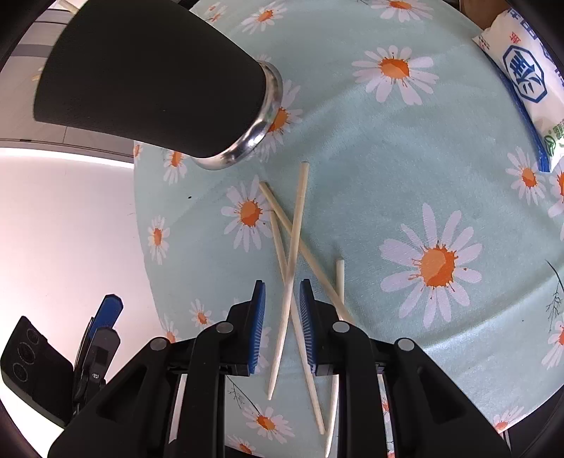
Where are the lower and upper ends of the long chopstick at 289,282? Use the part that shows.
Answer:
270,400 and 304,162
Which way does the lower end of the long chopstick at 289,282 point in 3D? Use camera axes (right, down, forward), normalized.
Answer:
(-0.12, 0.99, 0.08)
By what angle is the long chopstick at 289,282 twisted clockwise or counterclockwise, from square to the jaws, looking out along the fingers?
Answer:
Clockwise by 7 deg
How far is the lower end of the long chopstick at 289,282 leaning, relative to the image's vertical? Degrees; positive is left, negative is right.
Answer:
8
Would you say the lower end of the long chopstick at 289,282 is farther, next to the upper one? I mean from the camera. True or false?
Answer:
True
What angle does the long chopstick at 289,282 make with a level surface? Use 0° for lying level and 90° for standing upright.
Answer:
1 deg
